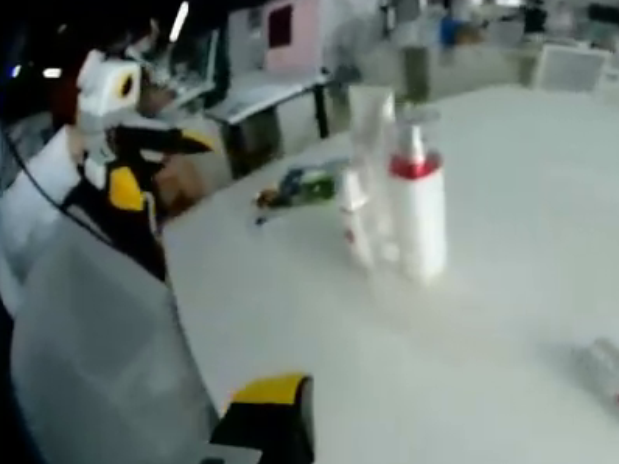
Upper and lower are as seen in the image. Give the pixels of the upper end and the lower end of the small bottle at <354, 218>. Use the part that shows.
<348, 168> and <363, 268>
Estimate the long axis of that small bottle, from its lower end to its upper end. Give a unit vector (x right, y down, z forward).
x=-0.22, y=-0.86, z=-0.46
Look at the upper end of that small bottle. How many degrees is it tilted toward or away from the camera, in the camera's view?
toward the camera by 27 degrees
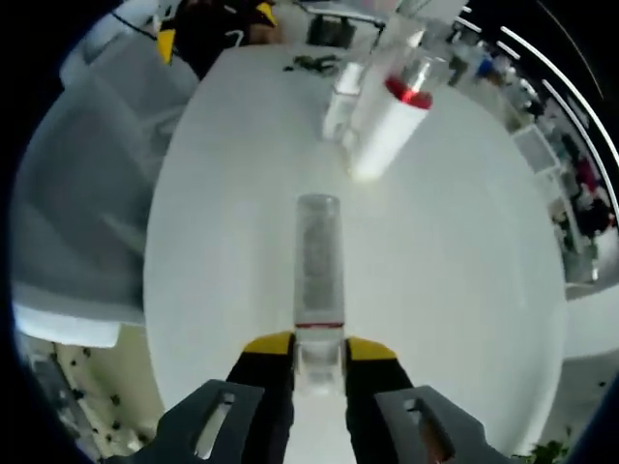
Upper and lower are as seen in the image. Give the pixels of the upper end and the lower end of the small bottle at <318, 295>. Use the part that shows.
<317, 194> and <321, 394>
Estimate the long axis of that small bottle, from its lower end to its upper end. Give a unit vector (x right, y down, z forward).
x=0.00, y=-0.91, z=0.42
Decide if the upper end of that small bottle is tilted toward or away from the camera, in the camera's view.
away from the camera
